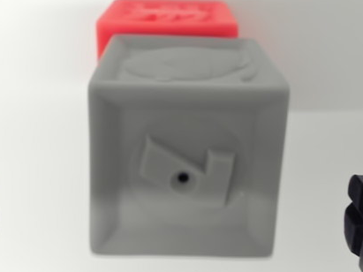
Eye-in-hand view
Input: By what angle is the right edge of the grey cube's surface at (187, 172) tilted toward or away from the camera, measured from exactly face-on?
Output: away by 1 deg
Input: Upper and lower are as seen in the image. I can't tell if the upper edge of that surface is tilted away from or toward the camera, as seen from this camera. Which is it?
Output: toward
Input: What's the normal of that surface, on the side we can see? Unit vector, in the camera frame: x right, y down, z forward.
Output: (0.01, 0.40, -0.92)
